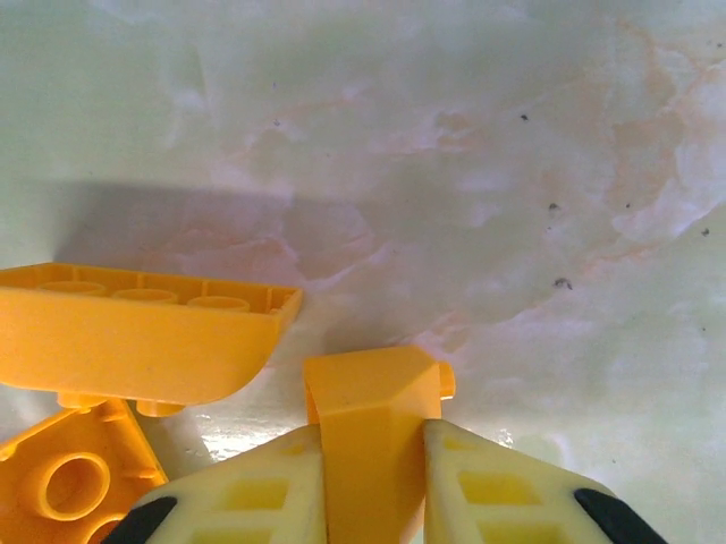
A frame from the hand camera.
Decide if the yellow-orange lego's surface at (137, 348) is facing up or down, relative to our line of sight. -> down
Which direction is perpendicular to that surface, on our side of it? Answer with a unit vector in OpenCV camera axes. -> (0.00, 0.14, -0.99)
